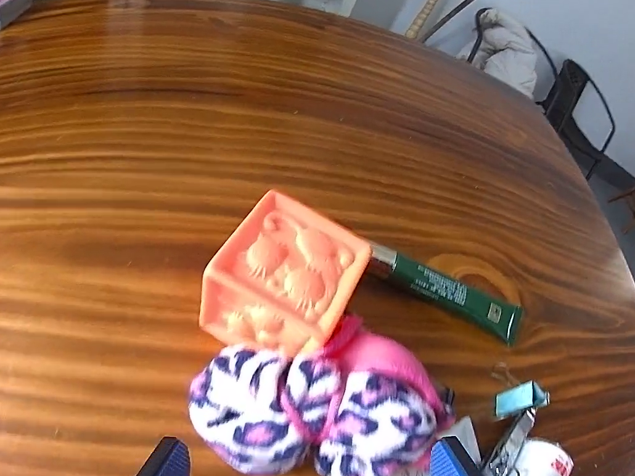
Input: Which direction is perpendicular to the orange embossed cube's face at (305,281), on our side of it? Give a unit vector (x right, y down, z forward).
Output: [0.27, -0.59, -0.76]
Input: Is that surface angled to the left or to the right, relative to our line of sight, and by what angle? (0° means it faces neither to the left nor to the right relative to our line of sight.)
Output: 16 degrees right
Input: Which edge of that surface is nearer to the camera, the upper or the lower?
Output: lower
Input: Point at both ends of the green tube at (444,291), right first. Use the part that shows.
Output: (520,330) and (367,255)
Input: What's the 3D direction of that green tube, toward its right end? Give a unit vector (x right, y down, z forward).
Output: [0.92, 0.38, 0.10]
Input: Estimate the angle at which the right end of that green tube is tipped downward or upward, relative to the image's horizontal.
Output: 26 degrees down
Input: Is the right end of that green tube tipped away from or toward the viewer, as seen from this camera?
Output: away
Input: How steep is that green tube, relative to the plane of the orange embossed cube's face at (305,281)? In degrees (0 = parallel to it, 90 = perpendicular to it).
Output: 3 degrees
